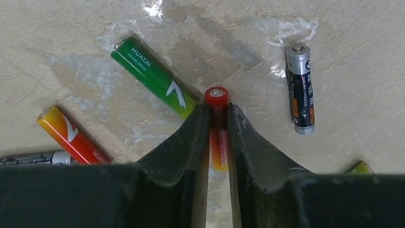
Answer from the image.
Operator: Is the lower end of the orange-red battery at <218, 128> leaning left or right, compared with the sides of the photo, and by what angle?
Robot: 2 deg right
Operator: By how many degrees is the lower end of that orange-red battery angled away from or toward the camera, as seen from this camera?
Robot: 32 deg away
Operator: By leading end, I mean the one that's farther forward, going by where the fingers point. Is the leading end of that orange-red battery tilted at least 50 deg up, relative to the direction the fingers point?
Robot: Yes
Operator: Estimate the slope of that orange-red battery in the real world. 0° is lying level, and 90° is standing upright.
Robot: 7 deg
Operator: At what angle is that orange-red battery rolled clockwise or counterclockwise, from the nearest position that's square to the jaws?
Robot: 1 deg counterclockwise
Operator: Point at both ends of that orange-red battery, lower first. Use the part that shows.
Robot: <220, 171> and <217, 86>
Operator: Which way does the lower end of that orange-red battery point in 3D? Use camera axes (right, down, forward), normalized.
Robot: [0.05, 0.88, 0.48]
